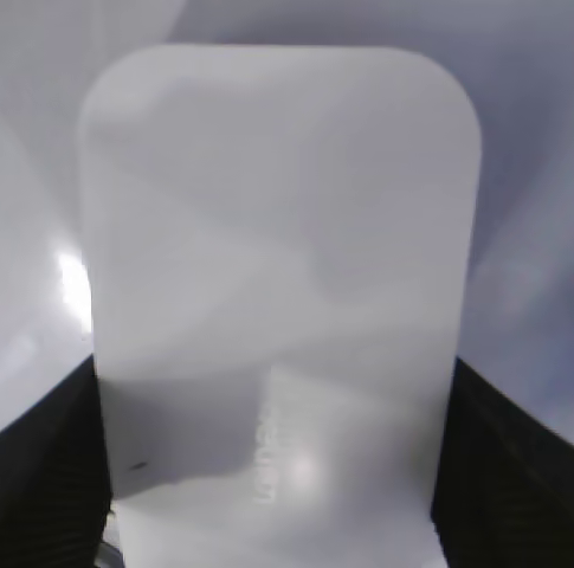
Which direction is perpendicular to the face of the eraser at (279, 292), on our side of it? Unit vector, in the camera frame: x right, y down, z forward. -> [-0.02, 0.37, -0.93]
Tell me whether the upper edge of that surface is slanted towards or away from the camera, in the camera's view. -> towards
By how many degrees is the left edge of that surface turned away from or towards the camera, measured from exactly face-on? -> away by 2°
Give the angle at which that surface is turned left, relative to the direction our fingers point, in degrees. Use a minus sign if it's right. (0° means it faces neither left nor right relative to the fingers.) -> 4
